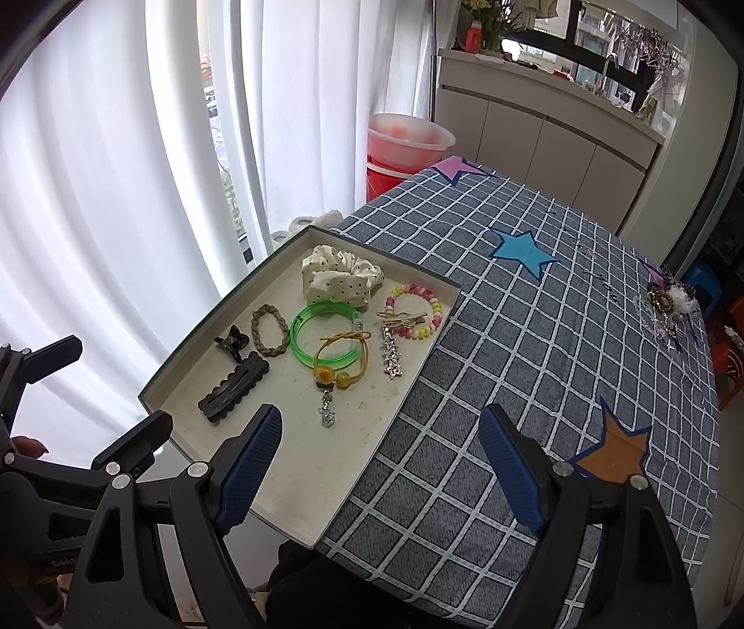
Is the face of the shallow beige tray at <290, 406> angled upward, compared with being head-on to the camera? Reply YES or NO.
YES
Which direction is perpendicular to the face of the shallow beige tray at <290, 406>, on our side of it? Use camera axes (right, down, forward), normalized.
x=0.03, y=-0.62, z=-0.78
